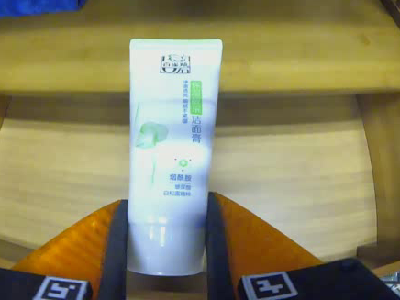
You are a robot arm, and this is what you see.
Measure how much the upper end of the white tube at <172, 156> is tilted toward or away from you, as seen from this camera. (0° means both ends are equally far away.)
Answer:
6 degrees toward
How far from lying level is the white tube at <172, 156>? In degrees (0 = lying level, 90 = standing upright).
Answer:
21 degrees
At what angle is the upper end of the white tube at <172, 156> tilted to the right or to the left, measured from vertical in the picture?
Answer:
6 degrees right
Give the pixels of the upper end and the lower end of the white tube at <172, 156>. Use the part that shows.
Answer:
<183, 37> and <159, 275>
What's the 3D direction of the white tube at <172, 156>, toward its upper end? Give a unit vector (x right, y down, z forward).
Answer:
x=0.08, y=-1.00, z=-0.05
